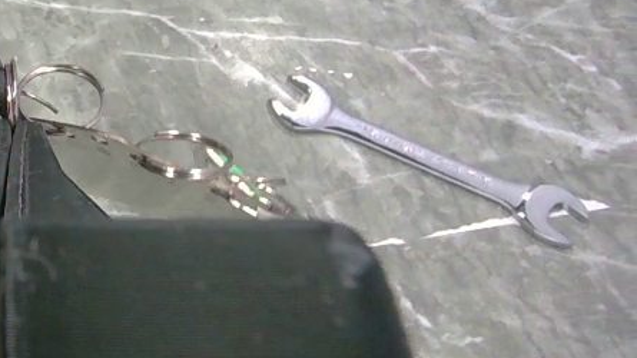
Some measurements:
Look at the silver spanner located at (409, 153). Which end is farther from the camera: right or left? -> The right end
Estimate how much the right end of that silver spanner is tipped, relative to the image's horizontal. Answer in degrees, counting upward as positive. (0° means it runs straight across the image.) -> -23
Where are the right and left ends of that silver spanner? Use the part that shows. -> (582, 227) and (273, 94)
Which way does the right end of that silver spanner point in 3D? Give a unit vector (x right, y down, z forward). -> (0.89, 0.41, 0.17)
